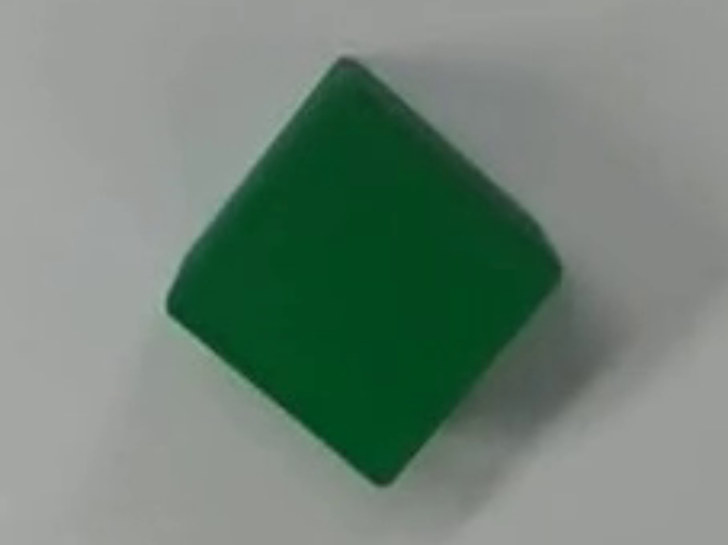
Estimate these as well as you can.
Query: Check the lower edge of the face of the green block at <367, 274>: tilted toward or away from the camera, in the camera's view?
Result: away
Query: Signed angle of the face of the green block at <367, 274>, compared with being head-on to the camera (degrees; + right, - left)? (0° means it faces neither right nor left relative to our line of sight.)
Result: -1
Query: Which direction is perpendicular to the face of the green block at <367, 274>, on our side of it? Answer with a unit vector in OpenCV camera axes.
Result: [-0.02, 0.14, -0.99]
